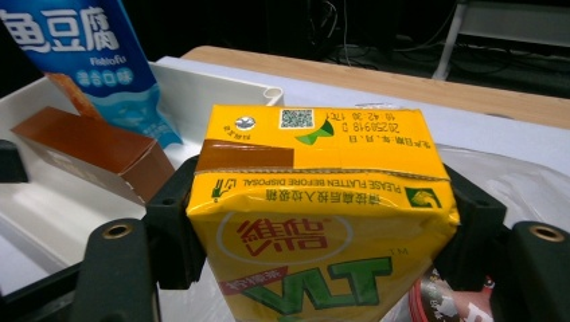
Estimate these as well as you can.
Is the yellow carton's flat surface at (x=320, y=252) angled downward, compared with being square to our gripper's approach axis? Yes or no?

yes

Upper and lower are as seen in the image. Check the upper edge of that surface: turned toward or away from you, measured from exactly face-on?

toward

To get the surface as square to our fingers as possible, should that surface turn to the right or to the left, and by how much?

turn it right by 2°

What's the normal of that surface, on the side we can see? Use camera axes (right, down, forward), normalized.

(-0.03, 0.63, -0.78)

